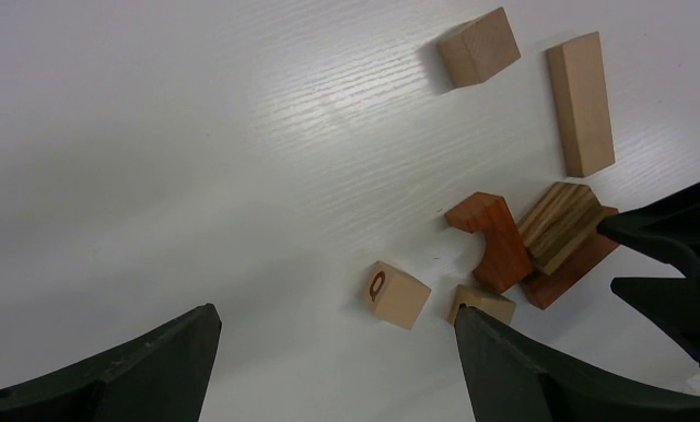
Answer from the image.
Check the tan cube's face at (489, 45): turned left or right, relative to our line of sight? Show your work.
Normal (right, down, forward): x=0.26, y=0.15, z=-0.95
Result: Right
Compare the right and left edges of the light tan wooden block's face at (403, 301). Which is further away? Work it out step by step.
Normal (right, down, forward): x=0.24, y=0.14, z=-0.96
Result: The right edge
